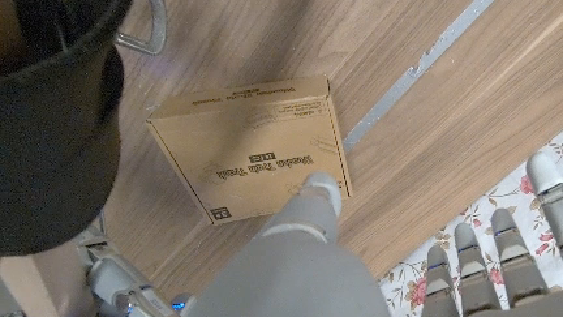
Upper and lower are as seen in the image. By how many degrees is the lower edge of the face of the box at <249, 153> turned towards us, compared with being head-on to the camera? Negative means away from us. -26
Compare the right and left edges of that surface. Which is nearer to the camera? The right edge
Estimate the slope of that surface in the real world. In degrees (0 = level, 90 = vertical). 1°
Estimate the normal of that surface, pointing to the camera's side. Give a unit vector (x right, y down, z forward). (-0.11, 0.43, -0.89)
